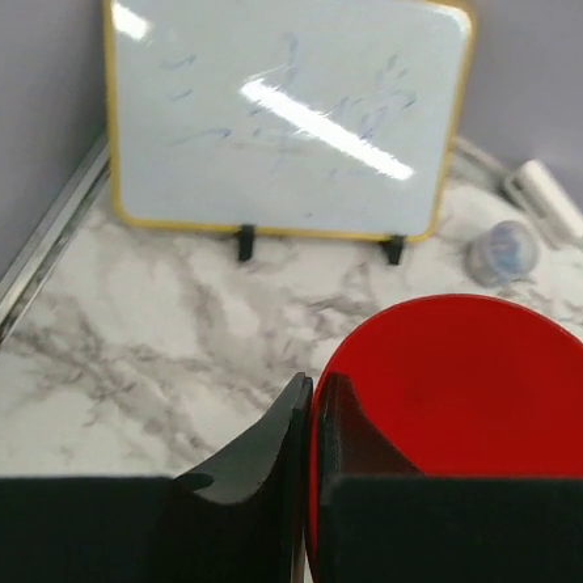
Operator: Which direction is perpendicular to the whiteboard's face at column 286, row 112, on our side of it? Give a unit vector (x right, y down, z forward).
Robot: (0.17, 0.36, -0.92)
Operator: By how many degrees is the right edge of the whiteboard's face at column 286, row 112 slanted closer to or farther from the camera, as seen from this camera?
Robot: farther by 9 deg
